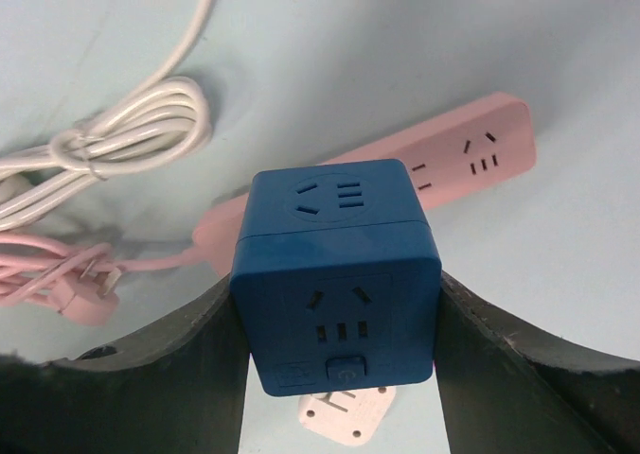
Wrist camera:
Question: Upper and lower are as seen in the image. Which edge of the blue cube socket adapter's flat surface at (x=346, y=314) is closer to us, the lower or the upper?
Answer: Upper

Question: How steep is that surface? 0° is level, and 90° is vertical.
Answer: 21 degrees

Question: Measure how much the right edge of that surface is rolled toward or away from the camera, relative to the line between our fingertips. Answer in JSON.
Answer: {"direction": "away", "degrees": 3}

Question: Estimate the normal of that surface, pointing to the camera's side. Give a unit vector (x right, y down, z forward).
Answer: (0.00, 0.54, -0.84)

